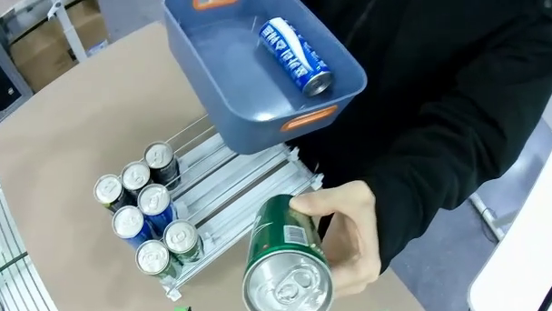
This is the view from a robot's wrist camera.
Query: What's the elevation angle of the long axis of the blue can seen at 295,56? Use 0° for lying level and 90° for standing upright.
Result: 3°
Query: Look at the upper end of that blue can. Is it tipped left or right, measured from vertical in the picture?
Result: Left
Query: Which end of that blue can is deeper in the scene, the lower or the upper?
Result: Upper
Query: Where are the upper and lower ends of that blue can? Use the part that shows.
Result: 266,22 and 323,91
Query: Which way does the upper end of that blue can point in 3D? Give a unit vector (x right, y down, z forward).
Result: x=-0.51, y=-0.81, z=0.29
